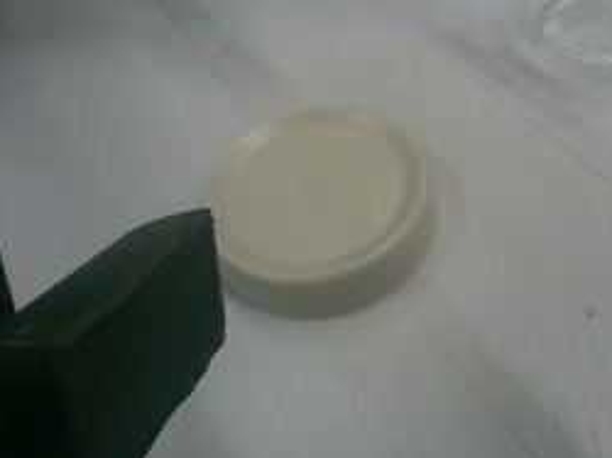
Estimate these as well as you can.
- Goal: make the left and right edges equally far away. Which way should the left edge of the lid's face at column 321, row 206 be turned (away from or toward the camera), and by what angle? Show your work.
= Normal (right, down, forward): [-0.23, -0.58, -0.78]
Result: turn it 15 degrees toward the camera
